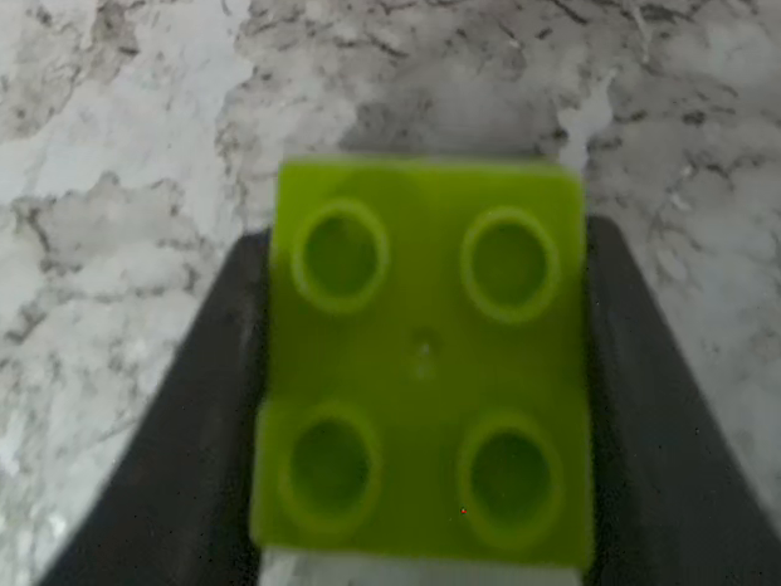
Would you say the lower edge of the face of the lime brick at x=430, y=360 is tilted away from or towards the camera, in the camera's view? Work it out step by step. Normal (right, down, forward): x=-0.09, y=0.15, z=-0.99
Result: away
